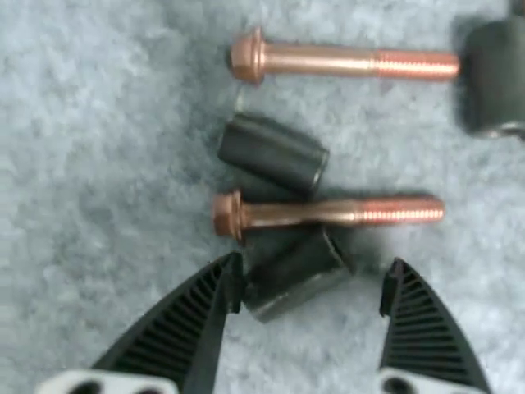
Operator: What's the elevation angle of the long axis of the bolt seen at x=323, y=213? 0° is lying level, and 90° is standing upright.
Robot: 4°
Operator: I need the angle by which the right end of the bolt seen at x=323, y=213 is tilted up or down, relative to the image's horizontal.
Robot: 3° up
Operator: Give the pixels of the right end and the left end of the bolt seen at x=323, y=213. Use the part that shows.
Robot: x=443, y=207 and x=213, y=219
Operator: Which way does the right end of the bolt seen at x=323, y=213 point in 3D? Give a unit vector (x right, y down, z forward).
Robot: x=1.00, y=-0.05, z=-0.03
